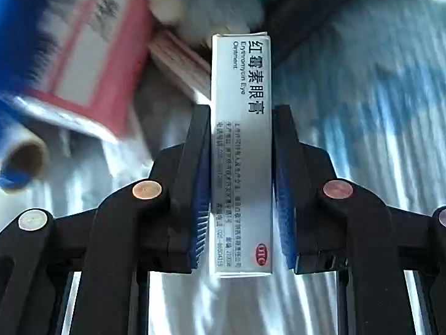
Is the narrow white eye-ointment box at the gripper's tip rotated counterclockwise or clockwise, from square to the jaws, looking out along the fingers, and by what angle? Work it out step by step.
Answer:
Ends: upper (241,34); lower (242,277)
Axis, lower to upper (right, down, forward): (0.00, -1.00, 0.01)
Fingers: (0.04, -0.61, 0.79)
Result: 1 deg counterclockwise
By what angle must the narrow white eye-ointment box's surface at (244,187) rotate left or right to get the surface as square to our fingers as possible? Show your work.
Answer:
Normal (right, down, forward): (-0.05, -0.03, -1.00)
Fingers: (0.04, -0.61, 0.79)
Result: turn it 1 deg right
